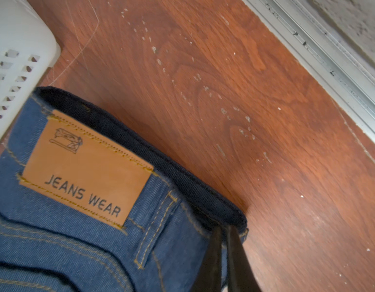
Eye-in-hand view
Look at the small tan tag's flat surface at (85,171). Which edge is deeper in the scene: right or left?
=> left
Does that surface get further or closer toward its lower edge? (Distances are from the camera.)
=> further
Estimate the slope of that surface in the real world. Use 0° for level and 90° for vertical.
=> 16°
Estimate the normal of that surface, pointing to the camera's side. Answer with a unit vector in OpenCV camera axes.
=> [-0.12, 0.15, -0.98]
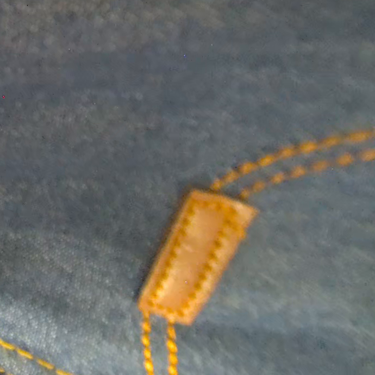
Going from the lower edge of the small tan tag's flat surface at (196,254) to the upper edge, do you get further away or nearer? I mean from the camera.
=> nearer
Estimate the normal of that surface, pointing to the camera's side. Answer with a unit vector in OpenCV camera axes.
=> [0.27, 0.57, -0.77]
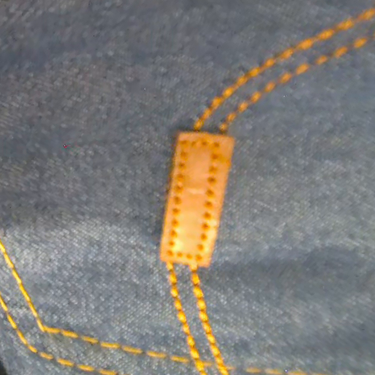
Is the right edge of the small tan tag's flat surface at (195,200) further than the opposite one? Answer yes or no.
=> yes
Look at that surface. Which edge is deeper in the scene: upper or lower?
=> lower
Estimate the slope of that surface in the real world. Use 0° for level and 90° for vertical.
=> 6°
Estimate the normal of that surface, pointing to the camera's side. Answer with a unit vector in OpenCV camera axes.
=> [0.31, 0.55, -0.78]
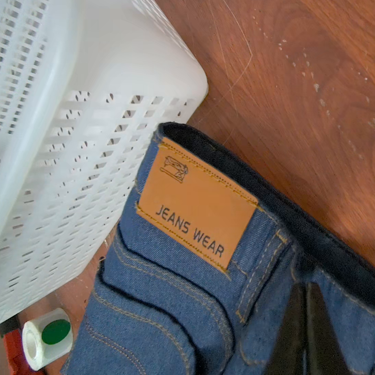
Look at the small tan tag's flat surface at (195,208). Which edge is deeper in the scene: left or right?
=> left
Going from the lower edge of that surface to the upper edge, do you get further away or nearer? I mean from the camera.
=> nearer
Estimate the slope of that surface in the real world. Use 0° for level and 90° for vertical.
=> 19°
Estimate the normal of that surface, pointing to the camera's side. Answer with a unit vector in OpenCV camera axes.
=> [-0.54, 0.27, -0.80]
